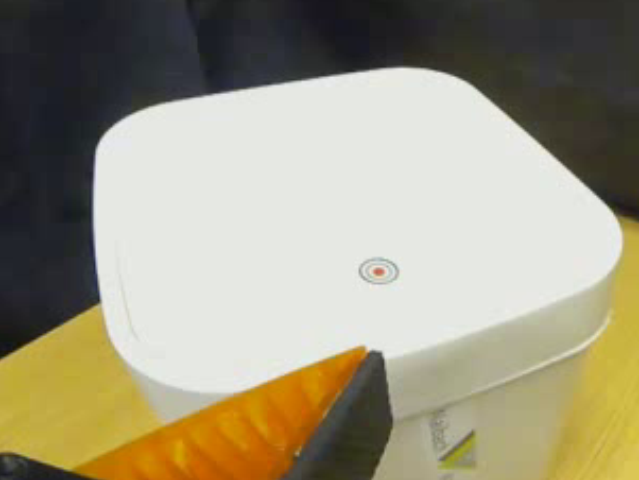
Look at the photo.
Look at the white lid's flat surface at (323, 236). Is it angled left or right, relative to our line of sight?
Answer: Left.
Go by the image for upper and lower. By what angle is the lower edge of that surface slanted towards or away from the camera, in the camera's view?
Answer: Towards the camera by 48°.
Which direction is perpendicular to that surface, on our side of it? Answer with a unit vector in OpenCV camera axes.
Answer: x=-0.12, y=-0.73, z=-0.67
